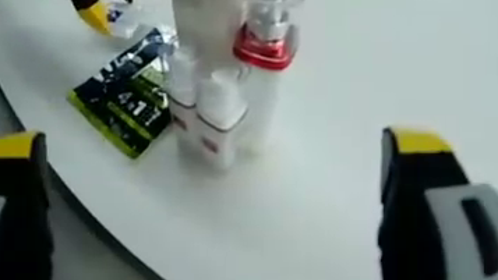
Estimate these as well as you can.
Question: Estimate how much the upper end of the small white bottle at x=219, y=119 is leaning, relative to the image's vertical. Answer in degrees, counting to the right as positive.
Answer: 2

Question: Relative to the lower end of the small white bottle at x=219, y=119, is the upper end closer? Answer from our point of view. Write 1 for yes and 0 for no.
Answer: 1

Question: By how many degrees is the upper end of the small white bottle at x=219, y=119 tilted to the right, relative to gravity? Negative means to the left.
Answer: 2

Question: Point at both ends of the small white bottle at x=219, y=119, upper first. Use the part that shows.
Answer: x=221, y=68 and x=217, y=170

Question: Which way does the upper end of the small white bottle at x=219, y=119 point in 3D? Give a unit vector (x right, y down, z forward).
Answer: x=0.09, y=-0.59, z=-0.80

